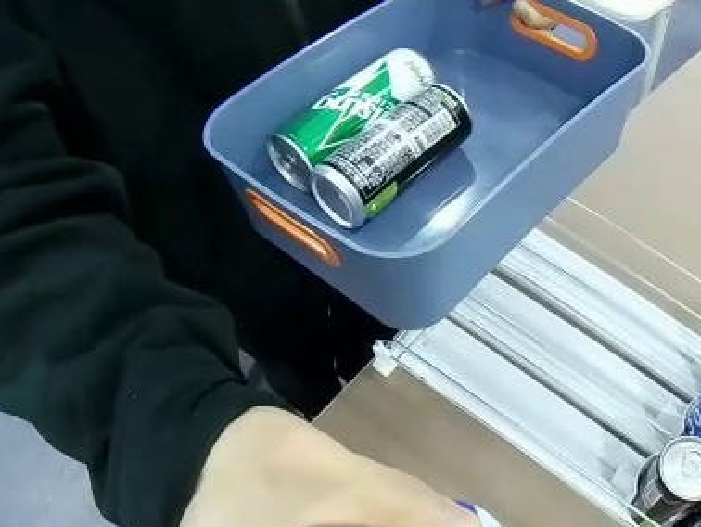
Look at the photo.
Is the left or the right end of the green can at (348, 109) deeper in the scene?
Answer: The right end
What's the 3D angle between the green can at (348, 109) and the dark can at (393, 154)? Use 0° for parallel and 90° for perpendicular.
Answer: 2 degrees
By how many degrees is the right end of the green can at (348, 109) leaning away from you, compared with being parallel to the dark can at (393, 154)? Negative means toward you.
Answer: -2
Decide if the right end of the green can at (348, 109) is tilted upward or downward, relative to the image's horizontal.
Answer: Upward
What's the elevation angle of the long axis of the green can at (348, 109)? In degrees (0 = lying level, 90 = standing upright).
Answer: 0 degrees
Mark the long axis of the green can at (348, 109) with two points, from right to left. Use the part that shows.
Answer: (425, 57) and (274, 165)
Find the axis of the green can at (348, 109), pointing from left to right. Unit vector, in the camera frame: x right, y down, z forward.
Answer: x=0.72, y=-0.64, z=0.28
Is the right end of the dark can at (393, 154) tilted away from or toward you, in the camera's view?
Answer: Away from me
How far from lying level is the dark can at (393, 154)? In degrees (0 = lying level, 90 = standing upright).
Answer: 1 degree
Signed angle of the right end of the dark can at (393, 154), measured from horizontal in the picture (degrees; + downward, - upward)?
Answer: -38
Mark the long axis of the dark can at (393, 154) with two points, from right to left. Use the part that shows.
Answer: (464, 102) and (324, 210)
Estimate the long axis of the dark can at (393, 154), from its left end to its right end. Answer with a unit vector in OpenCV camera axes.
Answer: x=0.71, y=-0.63, z=0.32
